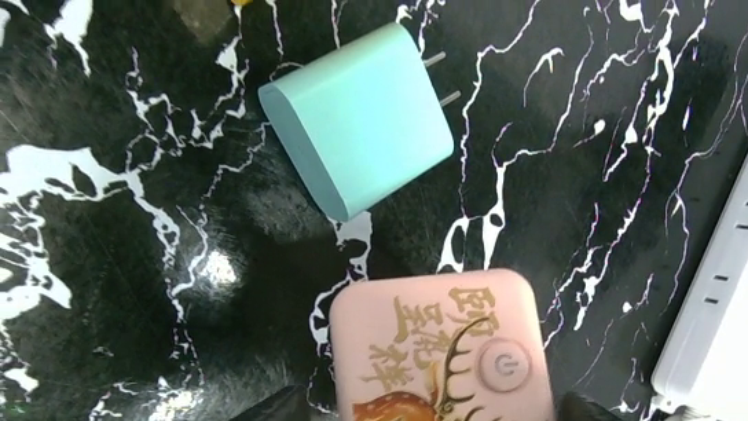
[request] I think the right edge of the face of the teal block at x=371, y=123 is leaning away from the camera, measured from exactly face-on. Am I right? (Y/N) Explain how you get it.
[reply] Normal (right, down, forward): (0.43, 0.07, -0.90)
Result: Y
